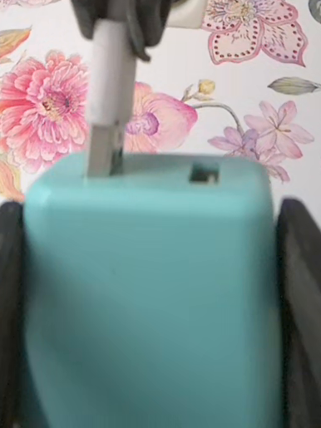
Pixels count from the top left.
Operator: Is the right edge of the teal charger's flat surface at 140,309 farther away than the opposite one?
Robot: No
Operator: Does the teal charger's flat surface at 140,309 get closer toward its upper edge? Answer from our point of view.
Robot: Yes
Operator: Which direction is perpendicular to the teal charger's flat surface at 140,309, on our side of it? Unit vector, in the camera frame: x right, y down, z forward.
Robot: x=-0.12, y=0.41, z=-0.91
